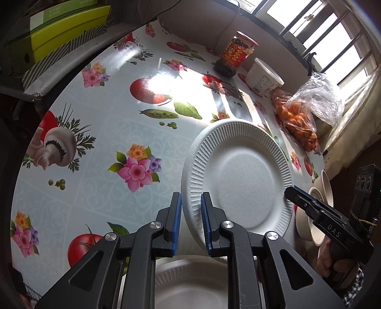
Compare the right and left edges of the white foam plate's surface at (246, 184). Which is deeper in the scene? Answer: right
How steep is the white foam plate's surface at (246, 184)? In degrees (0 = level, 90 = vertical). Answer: 5°
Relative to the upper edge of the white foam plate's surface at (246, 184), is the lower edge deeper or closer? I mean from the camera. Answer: closer
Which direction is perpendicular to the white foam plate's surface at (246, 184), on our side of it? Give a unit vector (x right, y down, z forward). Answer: x=0.35, y=-0.37, z=-0.86
